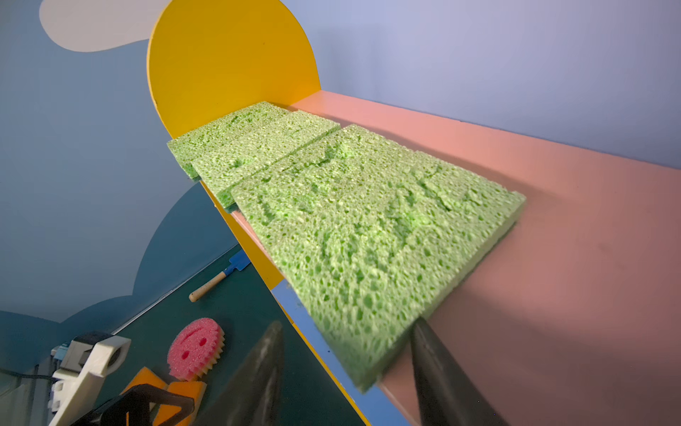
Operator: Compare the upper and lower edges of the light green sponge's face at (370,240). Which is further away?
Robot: Upper.
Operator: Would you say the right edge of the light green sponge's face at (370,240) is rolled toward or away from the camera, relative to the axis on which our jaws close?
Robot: Toward.
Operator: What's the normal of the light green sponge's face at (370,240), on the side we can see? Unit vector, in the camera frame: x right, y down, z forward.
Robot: (-0.17, -0.70, -0.70)
